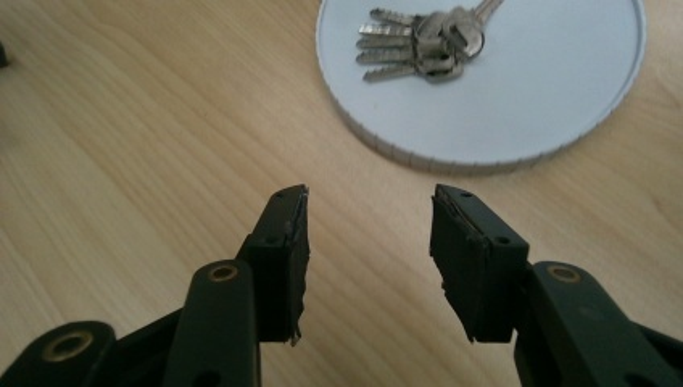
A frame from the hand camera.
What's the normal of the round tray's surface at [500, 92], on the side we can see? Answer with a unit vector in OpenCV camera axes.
x=-0.13, y=-0.32, z=-0.94
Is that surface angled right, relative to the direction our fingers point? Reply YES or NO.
NO
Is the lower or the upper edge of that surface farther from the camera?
The upper edge.
